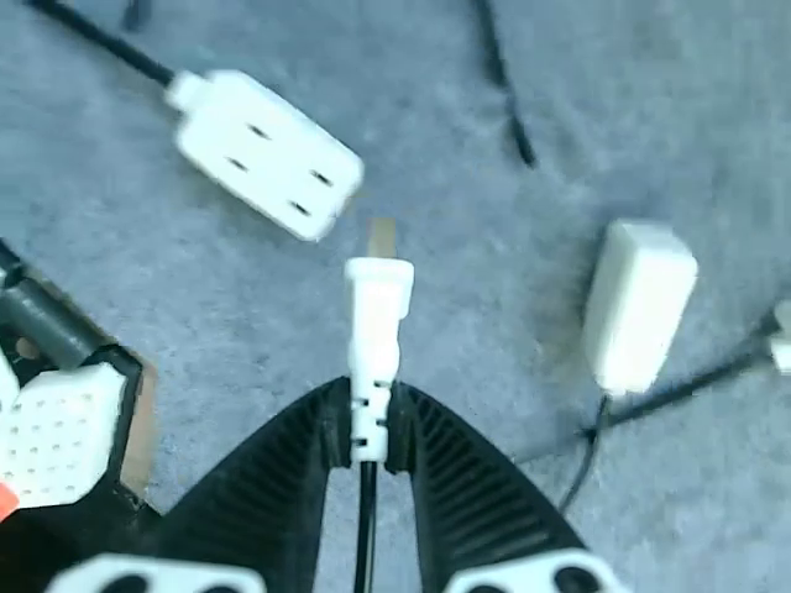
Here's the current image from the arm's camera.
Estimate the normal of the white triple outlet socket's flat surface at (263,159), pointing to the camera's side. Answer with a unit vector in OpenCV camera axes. [-0.02, 0.35, -0.94]
